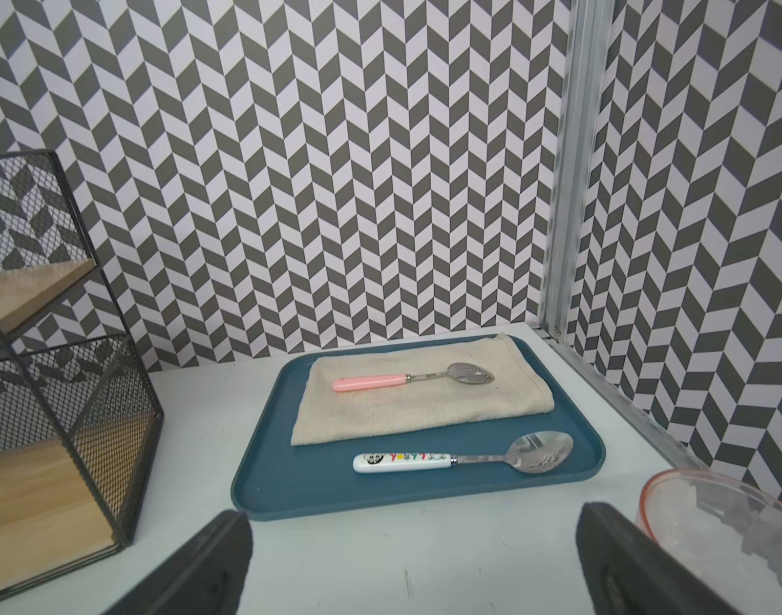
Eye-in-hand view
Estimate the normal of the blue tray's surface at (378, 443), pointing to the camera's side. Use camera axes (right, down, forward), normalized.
[-0.07, -0.92, -0.38]
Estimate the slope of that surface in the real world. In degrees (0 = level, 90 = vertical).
2 degrees
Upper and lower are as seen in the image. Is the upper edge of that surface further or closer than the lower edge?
further
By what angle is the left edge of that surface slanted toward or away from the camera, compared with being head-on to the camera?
7 degrees away from the camera
